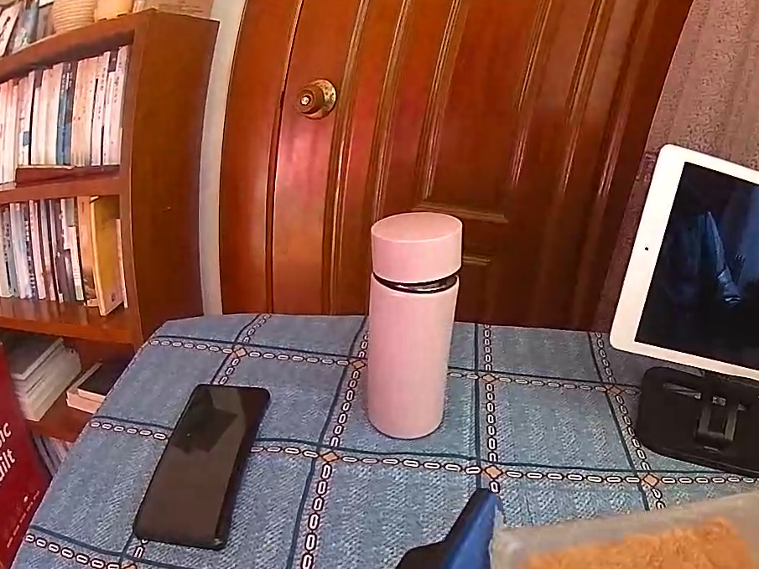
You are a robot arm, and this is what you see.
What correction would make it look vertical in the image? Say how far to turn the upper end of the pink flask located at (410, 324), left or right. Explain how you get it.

Ends: upper (420, 210); lower (408, 439)
Result: turn it 3° left

